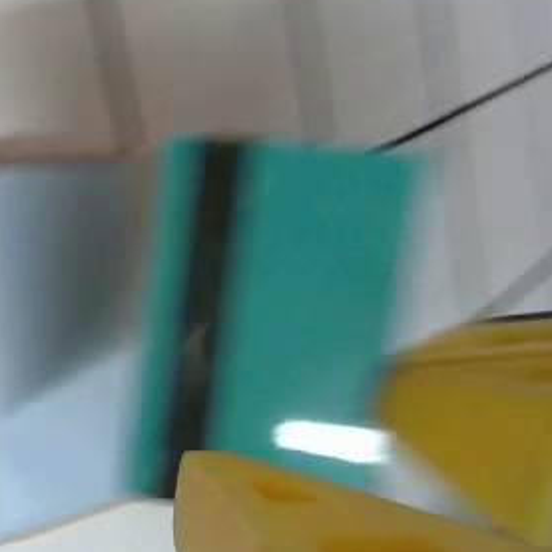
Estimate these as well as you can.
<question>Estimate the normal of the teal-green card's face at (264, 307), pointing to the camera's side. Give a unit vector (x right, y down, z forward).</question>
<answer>(0.21, 0.25, -0.95)</answer>
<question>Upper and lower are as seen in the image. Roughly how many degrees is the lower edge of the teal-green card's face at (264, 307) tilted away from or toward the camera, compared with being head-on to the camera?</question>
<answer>Away by 17 deg.</answer>
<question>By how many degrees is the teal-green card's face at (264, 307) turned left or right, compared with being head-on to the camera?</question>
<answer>Right by 12 deg.</answer>
